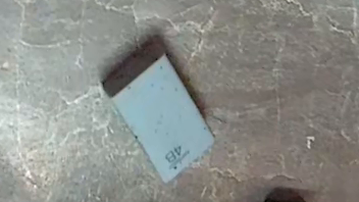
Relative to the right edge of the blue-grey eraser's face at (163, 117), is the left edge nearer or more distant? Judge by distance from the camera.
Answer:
Nearer
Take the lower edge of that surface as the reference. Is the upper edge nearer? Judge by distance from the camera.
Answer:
Yes
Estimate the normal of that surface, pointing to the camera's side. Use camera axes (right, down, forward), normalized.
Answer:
[0.46, 0.48, -0.75]
